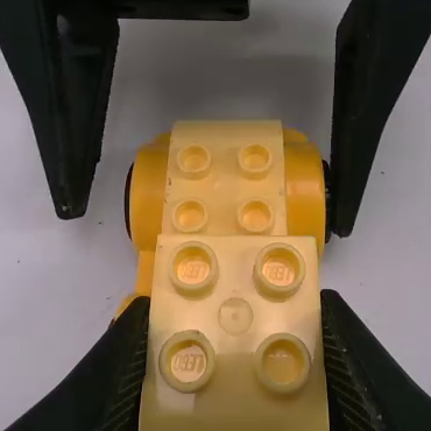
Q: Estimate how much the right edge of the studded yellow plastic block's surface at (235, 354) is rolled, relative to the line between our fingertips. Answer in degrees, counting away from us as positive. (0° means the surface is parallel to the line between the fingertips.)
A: -5
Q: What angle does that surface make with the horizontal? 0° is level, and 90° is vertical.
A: 9°
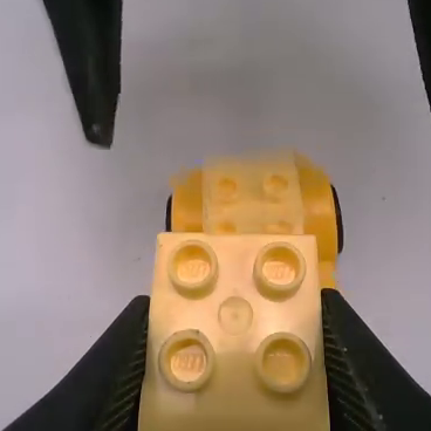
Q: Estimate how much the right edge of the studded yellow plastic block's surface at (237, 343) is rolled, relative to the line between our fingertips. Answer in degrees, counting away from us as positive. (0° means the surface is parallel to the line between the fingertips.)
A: -1
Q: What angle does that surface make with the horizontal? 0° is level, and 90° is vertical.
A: 3°
